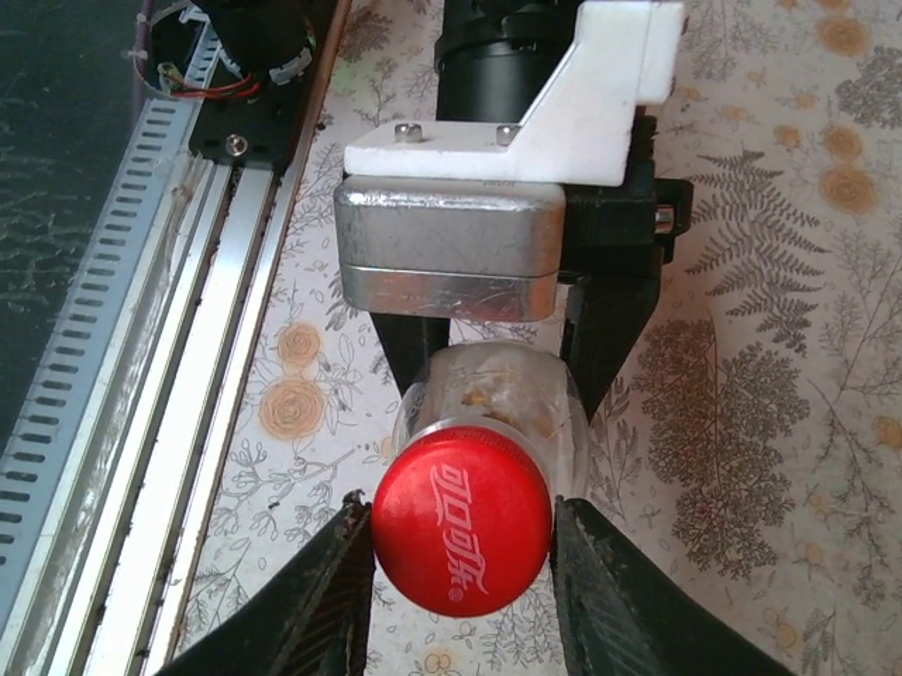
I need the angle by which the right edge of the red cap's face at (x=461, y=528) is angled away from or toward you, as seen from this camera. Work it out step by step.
Normal (right, down, forward): (-0.09, 0.07, -0.99)
Result: 4 degrees toward me
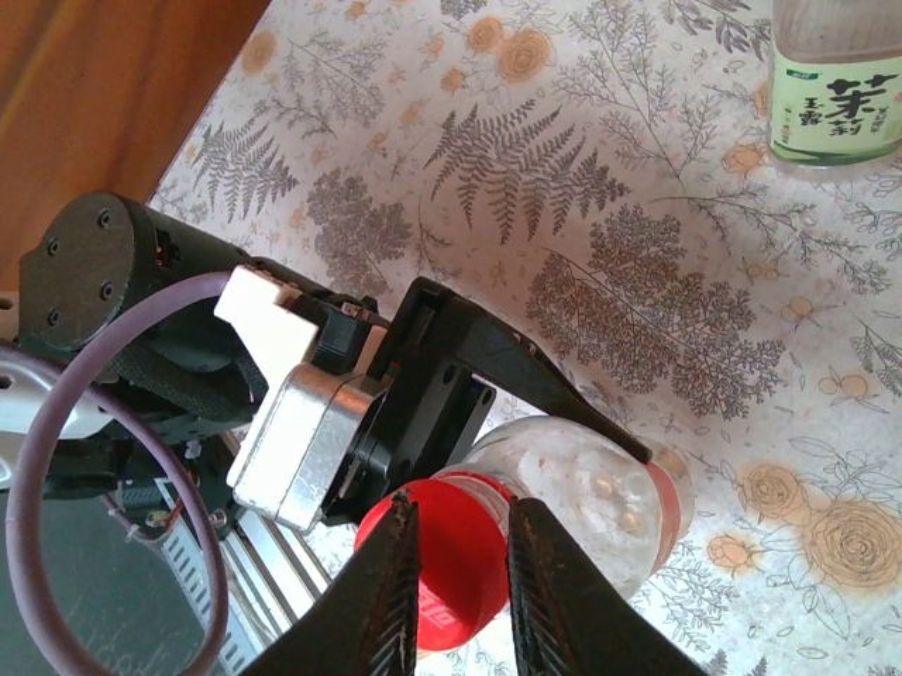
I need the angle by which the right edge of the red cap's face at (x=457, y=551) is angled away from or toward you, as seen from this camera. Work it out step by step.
Normal (right, down, forward): (0.02, -0.40, -0.92)
Result: 2 degrees away from me
